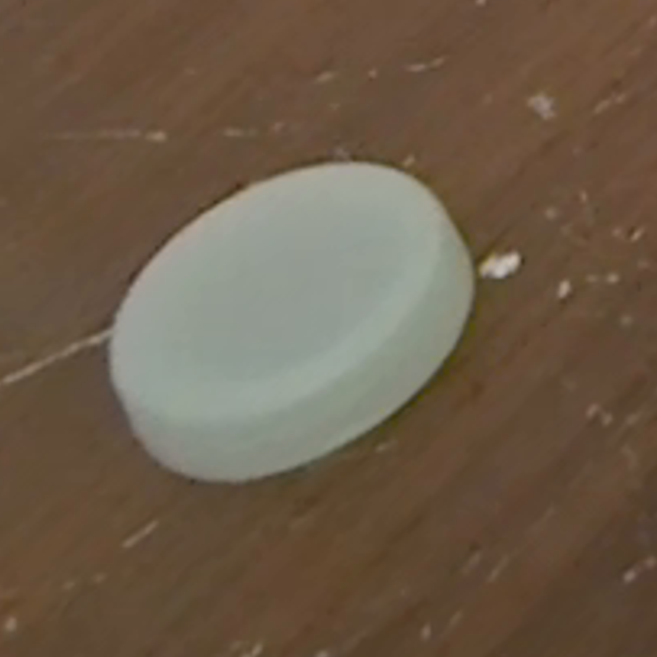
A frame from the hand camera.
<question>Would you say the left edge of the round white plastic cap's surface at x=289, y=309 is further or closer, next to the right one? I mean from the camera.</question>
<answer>further</answer>
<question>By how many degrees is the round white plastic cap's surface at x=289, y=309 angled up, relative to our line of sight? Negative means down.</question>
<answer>43</answer>
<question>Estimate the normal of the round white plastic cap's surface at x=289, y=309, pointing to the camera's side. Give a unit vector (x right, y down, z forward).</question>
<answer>x=-0.29, y=-0.64, z=-0.71</answer>
